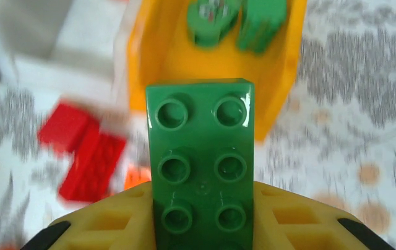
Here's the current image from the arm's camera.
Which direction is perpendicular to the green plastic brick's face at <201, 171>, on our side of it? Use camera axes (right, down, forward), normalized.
(-0.02, 0.19, -0.98)
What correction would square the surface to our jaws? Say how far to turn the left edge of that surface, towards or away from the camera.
turn it 1° towards the camera
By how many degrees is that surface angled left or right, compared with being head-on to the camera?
0°
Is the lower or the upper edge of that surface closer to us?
the upper edge
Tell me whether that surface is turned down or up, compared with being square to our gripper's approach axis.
up
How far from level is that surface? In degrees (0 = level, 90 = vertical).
18°
